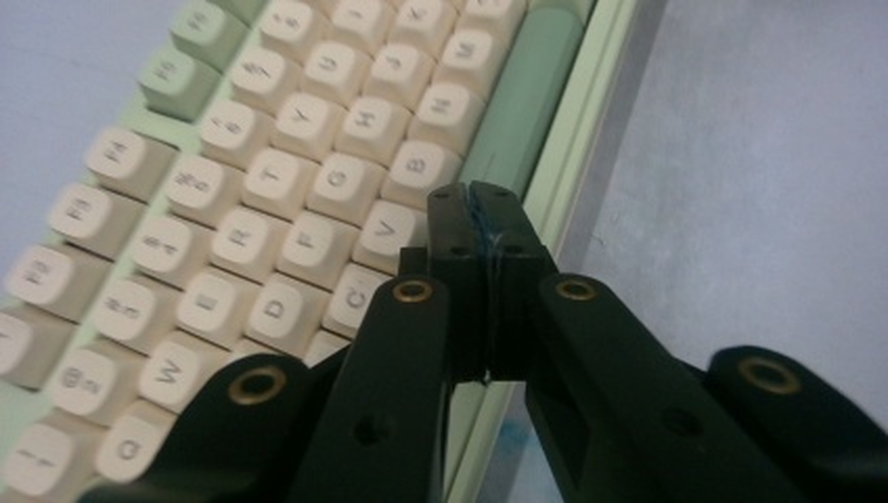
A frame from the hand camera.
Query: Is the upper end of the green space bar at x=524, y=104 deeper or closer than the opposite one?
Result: deeper
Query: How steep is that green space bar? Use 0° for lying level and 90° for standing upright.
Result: 1 degree
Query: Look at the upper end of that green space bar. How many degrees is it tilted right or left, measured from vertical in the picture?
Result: 19 degrees right
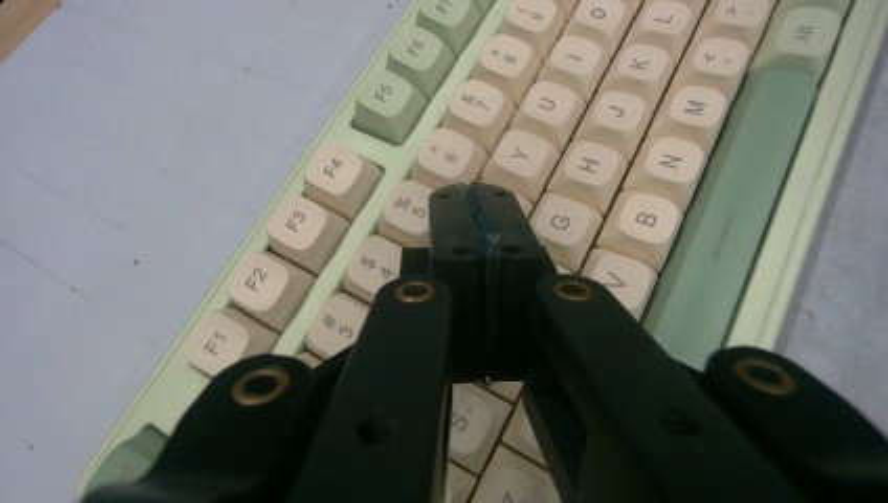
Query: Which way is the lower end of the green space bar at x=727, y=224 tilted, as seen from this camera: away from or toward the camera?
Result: toward
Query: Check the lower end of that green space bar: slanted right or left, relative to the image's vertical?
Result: left
